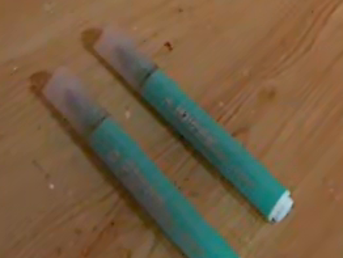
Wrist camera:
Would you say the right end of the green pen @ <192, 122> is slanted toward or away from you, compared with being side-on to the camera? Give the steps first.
Ends: right <286, 213>; left <99, 33>
Axis, left to right (right, down, forward): x=0.72, y=0.64, z=-0.27
Result: toward me

